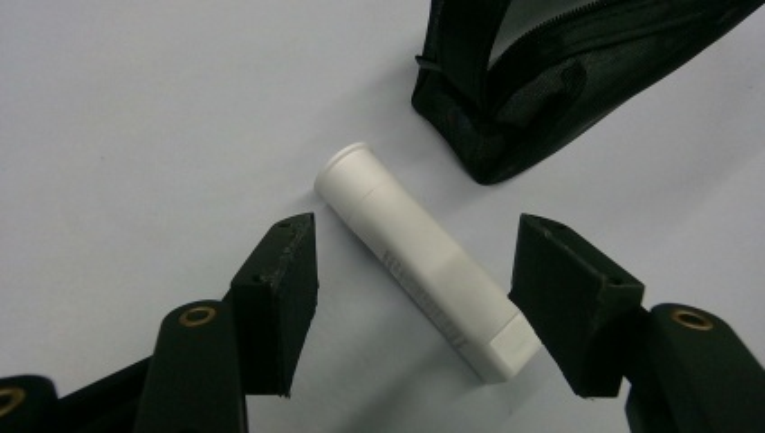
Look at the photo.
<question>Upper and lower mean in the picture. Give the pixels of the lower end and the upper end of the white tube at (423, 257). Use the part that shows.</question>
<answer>(519, 370) and (336, 154)</answer>
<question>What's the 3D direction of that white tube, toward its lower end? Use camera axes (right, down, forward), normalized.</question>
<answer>[0.62, 0.74, -0.25]</answer>
